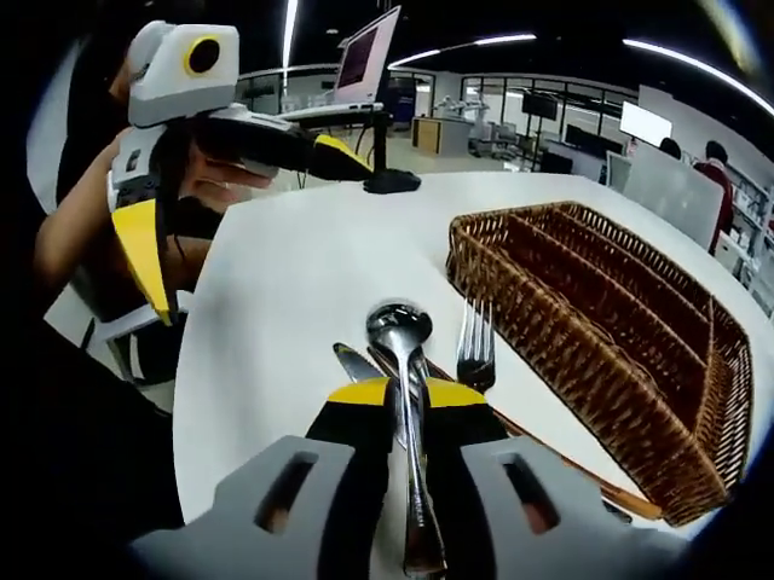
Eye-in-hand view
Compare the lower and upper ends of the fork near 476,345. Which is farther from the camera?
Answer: upper
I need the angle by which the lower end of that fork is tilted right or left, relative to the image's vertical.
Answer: 1 degree right
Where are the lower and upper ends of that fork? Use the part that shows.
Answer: 476,392 and 474,299
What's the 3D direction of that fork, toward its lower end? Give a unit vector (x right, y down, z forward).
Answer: [-0.24, 0.57, -0.78]
